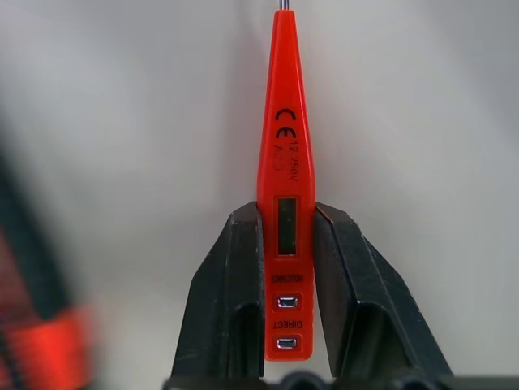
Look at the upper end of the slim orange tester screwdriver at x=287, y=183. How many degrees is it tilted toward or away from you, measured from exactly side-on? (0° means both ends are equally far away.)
9 degrees toward me
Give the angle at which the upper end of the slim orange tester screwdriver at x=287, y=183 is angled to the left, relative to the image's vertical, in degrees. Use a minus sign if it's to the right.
1
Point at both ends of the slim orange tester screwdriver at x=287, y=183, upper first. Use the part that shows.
x=283, y=0 and x=290, y=360
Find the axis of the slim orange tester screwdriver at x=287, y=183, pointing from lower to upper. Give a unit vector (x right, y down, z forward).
(-0.03, -0.99, -0.15)
